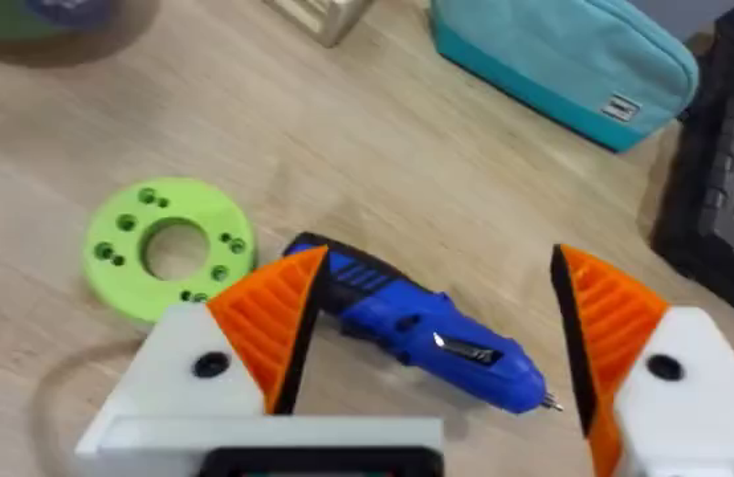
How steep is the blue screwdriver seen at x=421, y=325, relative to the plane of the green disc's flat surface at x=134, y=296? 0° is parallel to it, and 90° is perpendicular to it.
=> 7°
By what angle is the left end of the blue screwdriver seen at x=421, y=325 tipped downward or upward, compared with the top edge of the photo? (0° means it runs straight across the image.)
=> Up by 33°
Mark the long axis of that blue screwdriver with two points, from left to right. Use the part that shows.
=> x=291, y=241 and x=560, y=414
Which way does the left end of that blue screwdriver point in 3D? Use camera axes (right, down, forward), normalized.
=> x=-0.83, y=-0.55, z=0.00
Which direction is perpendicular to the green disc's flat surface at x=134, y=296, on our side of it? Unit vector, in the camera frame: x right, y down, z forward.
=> x=0.26, y=-0.19, z=-0.95
